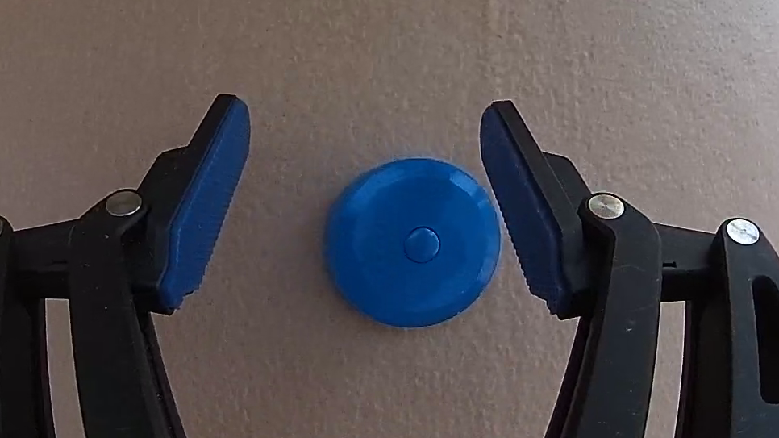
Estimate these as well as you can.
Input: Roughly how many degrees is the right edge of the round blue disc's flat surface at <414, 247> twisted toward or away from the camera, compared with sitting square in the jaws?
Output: away by 13°
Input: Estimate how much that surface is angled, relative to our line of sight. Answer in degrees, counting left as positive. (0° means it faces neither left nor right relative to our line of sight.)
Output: -19
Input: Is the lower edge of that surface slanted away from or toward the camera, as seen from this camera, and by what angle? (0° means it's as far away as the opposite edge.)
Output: away by 6°
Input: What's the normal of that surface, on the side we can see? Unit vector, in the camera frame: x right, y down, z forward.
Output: [0.28, 0.04, -0.96]
